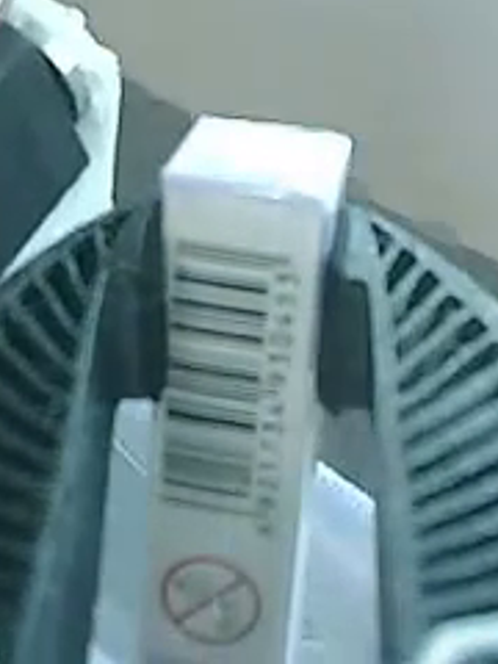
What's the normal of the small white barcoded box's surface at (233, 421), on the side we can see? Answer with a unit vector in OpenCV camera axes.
x=-0.19, y=0.43, z=-0.88
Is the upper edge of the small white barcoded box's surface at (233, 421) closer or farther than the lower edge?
closer
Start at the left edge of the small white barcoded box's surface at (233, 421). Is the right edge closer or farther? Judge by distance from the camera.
closer
